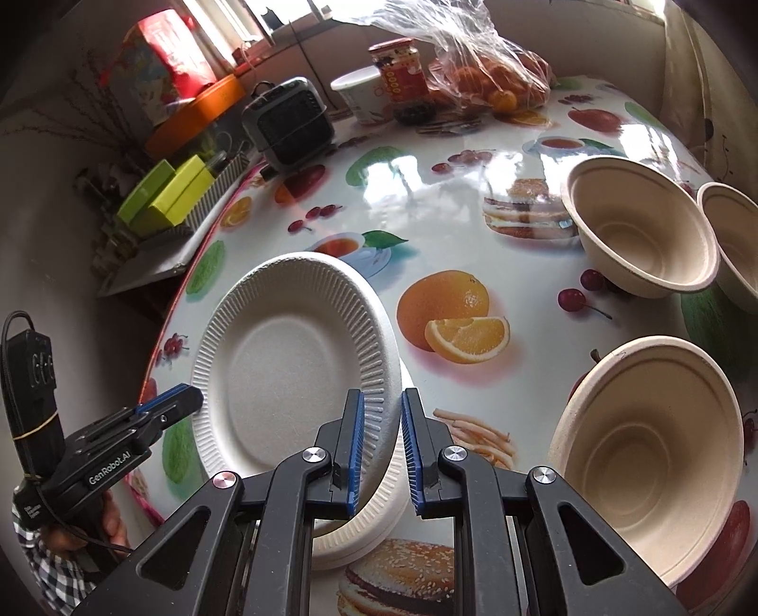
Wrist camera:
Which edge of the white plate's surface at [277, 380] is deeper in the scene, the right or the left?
The left edge.
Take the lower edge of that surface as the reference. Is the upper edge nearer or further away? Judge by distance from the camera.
Further away.
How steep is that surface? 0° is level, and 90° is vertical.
10 degrees.
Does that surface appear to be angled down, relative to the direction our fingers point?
Nope.
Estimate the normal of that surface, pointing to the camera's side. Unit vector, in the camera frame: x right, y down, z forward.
(-0.43, -0.35, -0.83)
